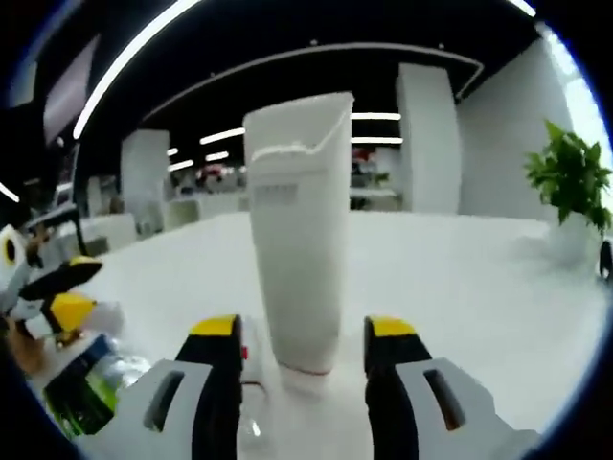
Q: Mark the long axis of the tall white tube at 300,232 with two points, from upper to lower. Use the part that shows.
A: 300,90 and 303,374
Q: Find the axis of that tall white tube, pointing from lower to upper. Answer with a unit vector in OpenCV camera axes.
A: [0.00, -0.97, -0.26]
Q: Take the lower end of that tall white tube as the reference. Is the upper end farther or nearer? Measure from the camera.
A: Nearer
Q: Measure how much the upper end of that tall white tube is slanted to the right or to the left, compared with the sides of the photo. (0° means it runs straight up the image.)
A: Left by 1 degree
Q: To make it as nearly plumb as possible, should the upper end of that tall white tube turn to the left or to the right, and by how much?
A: Turn it left by 2 degrees
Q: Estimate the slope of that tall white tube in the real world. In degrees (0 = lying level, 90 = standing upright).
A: 88 degrees
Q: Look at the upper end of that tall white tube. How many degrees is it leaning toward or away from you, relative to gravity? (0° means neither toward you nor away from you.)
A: 0 degrees
